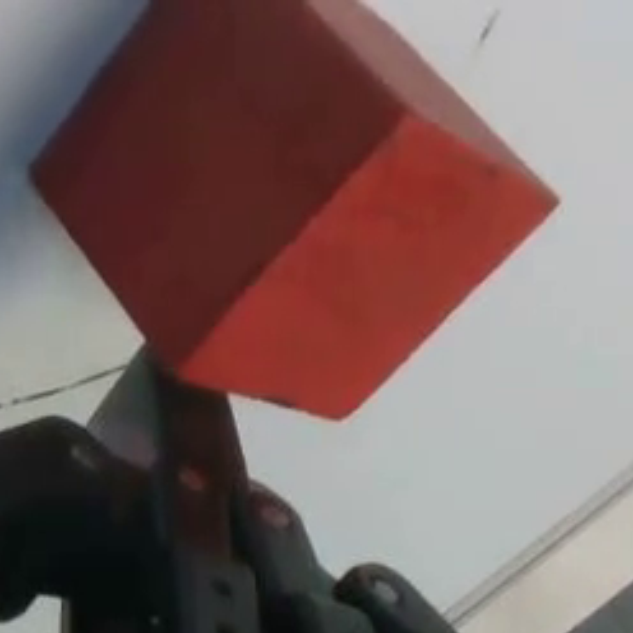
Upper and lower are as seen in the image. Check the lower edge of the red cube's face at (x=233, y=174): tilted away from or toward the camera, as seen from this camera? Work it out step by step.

Normal (right, down, forward): x=-0.63, y=-0.15, z=-0.76
Result: toward

